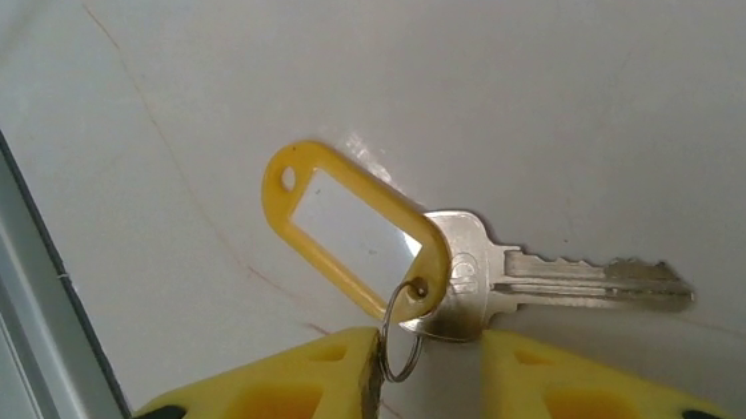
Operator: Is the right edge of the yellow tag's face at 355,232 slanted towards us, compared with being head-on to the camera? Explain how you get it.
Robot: Normal (right, down, forward): (-0.51, 0.05, -0.86)
Result: Yes.
